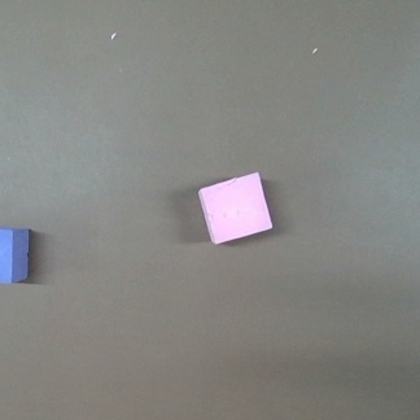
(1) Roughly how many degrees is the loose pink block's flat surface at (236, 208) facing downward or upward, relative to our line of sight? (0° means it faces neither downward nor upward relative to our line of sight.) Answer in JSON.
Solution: {"direction": "up", "degrees": 1}
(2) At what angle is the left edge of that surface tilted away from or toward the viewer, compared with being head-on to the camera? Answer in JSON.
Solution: {"direction": "toward", "degrees": 6}
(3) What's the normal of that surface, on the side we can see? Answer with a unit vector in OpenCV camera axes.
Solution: (0.05, -0.01, -1.00)
